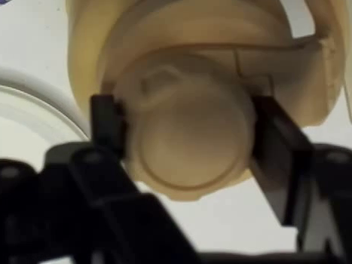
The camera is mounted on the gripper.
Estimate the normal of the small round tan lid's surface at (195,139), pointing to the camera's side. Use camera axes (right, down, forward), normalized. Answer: (0.15, 0.31, -0.94)
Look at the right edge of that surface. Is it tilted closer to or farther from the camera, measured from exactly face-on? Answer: Farther
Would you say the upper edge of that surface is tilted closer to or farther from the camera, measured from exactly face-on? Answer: Closer
